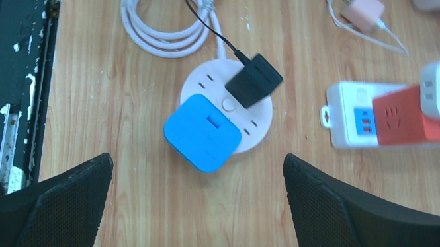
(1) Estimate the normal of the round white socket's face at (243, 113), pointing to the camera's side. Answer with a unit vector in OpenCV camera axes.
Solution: [0.32, -0.20, -0.93]
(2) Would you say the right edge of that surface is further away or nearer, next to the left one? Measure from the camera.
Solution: Further away.
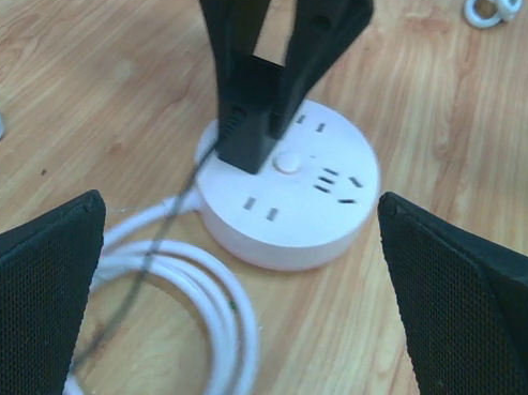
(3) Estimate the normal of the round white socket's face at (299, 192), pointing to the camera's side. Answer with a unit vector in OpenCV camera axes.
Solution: [0.10, -0.50, -0.86]
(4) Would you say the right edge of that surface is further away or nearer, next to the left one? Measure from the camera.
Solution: Further away.
